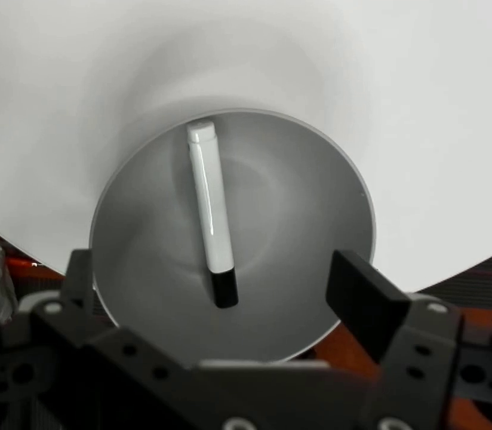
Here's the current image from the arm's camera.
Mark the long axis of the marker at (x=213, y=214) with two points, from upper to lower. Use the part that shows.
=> (x=199, y=121) and (x=228, y=308)
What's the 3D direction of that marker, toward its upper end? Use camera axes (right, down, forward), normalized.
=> [-0.09, -0.82, -0.57]
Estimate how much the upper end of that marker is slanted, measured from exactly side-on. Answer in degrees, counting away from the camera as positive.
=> -36
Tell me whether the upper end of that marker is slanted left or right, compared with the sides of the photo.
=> left
